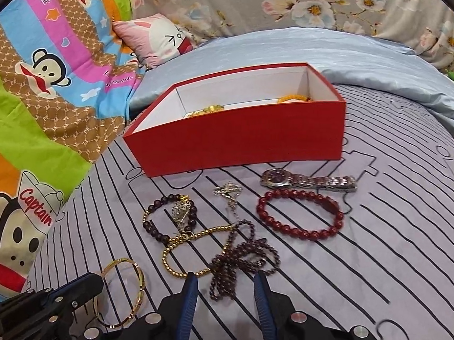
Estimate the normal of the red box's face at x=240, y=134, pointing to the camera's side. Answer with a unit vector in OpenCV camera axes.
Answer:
[-0.11, 0.68, -0.72]
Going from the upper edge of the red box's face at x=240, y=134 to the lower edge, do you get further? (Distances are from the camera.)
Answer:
Yes
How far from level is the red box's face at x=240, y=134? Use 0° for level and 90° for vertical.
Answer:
89 degrees
